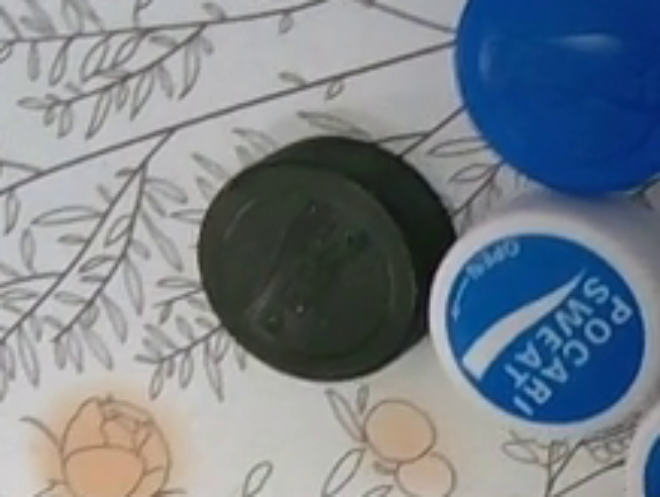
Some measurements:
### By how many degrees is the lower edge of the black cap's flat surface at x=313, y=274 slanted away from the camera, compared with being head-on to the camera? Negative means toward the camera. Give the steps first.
Normal (right, down, forward): x=-0.45, y=0.29, z=-0.84
Result: 21

